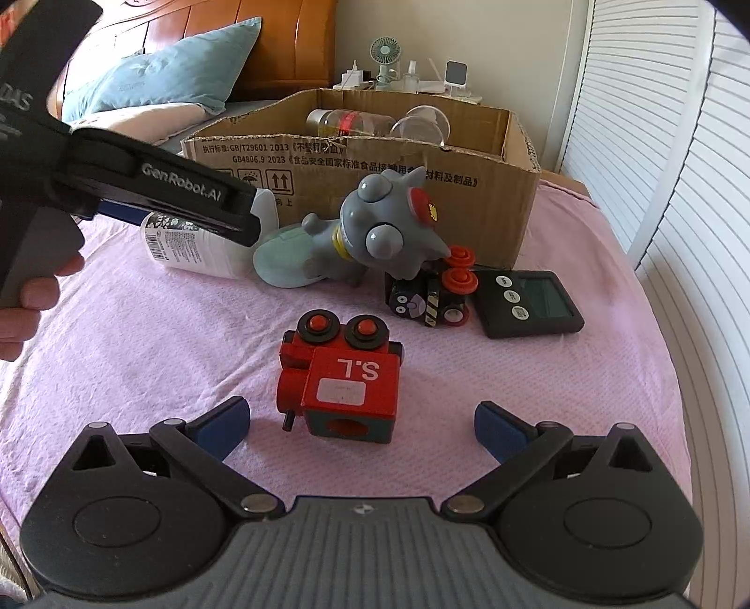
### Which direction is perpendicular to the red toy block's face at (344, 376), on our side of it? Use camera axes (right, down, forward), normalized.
[0.05, -0.69, -0.72]

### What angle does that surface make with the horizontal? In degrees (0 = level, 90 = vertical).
2°

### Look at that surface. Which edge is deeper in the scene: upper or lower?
the upper edge

